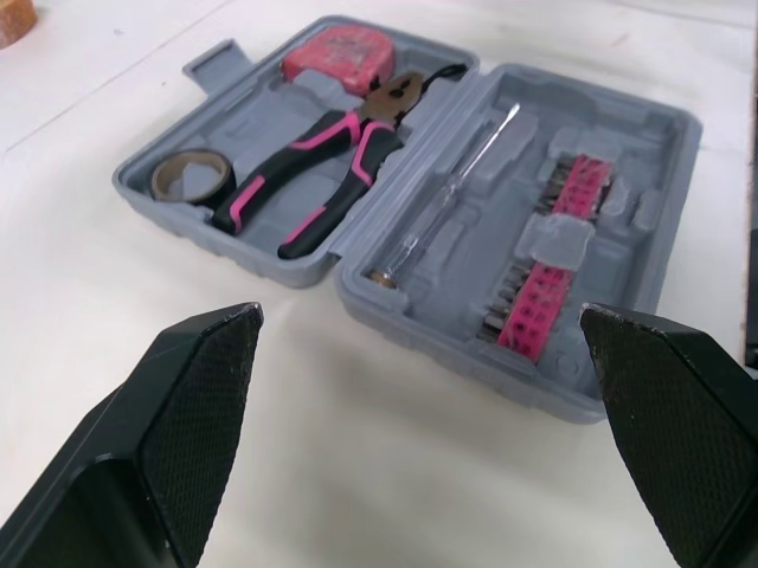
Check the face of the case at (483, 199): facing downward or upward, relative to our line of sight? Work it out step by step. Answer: Normal (right, down, forward): [-0.01, -0.54, -0.84]
Result: Up
